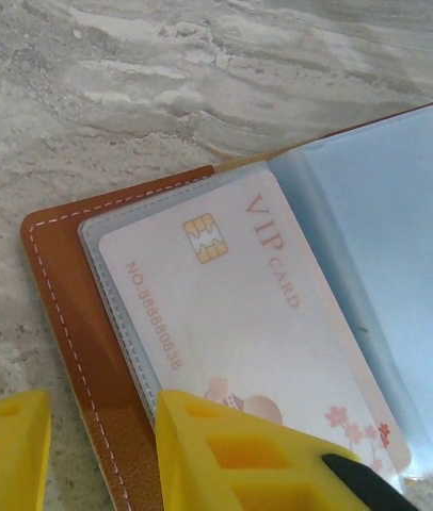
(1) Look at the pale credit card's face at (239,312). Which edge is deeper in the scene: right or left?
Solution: Right.
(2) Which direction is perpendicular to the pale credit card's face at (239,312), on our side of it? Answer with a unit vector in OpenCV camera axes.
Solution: [0.43, -0.17, -0.89]
